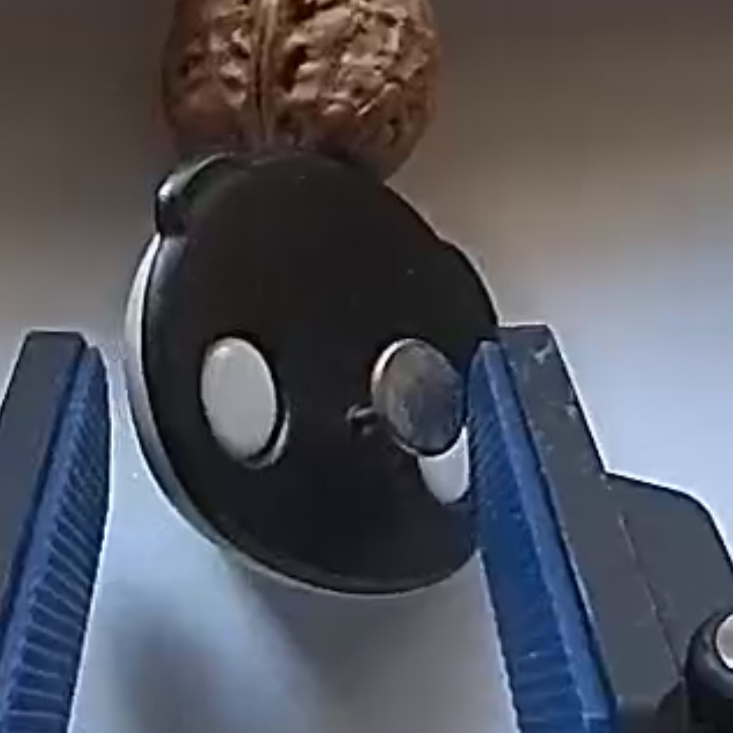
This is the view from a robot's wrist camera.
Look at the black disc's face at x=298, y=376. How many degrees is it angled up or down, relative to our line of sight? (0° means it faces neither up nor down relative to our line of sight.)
up by 9°
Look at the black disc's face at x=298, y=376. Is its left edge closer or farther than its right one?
closer
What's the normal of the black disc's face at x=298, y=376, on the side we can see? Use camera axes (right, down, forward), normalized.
(0.57, -0.15, -0.81)
